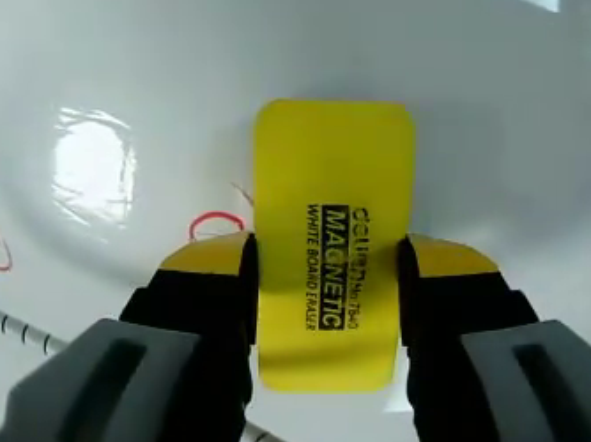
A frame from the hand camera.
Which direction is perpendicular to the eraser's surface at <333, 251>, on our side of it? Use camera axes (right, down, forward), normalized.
[0.00, 0.26, -0.96]

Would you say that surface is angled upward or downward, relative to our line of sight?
down

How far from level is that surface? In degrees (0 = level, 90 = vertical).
3 deg

